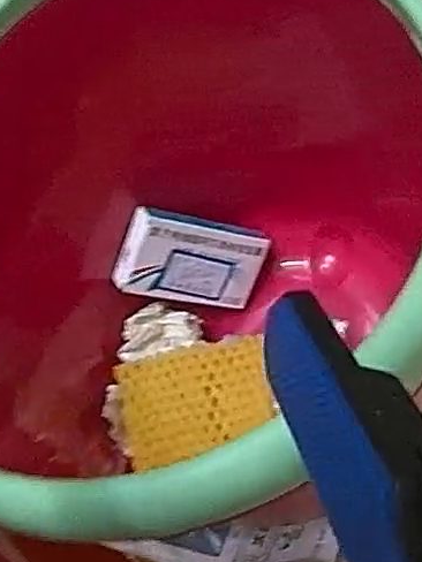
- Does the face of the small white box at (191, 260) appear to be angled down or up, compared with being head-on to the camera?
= down
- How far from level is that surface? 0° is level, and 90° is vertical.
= 63 degrees
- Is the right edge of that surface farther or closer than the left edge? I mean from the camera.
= farther
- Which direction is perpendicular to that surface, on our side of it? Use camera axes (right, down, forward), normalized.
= (0.42, 0.39, -0.82)
